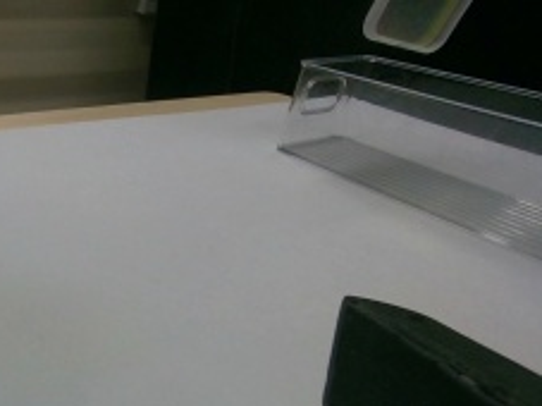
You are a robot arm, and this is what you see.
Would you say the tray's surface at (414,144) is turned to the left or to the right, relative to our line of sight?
left
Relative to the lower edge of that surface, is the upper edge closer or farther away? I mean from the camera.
closer
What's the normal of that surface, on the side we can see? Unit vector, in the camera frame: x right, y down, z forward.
[-0.61, 0.24, -0.76]
